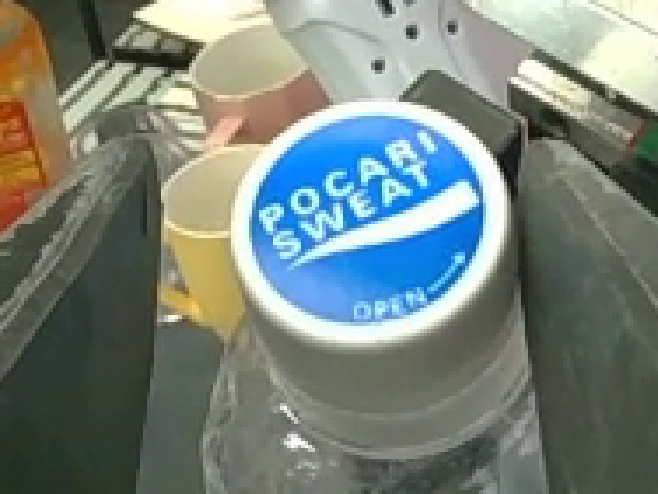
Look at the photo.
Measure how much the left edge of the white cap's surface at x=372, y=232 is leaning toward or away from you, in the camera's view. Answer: Away by 8 deg
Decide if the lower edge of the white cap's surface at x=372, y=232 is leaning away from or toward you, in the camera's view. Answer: Toward
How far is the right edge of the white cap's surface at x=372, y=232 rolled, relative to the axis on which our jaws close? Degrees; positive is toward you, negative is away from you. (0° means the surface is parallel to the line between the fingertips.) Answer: 7
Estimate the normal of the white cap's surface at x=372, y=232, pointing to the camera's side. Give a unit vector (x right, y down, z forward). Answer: x=-0.14, y=-0.47, z=-0.87
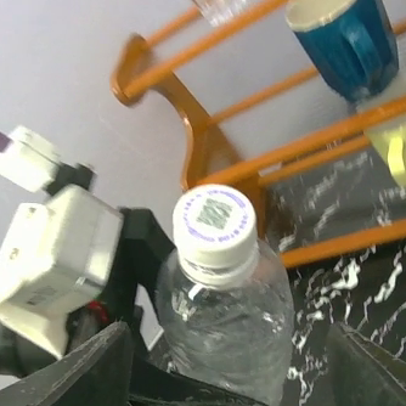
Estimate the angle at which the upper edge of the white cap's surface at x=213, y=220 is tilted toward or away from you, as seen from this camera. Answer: Away by 29 deg
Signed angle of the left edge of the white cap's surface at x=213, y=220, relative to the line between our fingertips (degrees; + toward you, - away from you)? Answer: 6
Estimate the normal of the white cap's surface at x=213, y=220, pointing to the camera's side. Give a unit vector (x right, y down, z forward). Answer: x=0.05, y=-0.52, z=-0.86
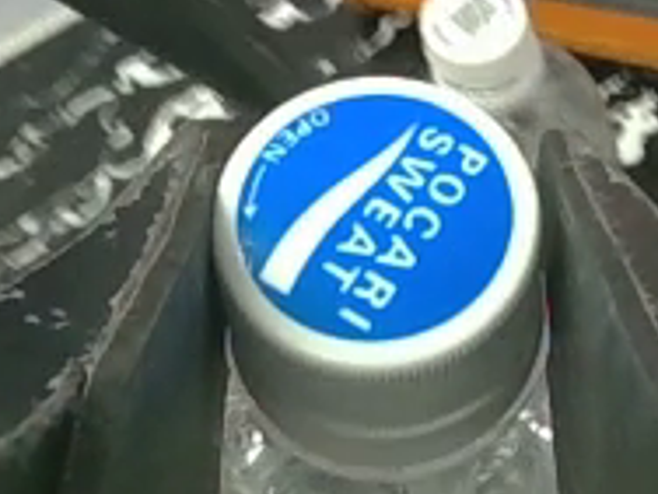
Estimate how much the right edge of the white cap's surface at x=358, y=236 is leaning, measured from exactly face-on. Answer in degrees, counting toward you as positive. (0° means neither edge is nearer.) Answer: 5
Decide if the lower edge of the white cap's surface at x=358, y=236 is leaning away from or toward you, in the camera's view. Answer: Toward
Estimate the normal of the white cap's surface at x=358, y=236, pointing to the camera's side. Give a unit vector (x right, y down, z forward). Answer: x=-0.09, y=-0.39, z=-0.92
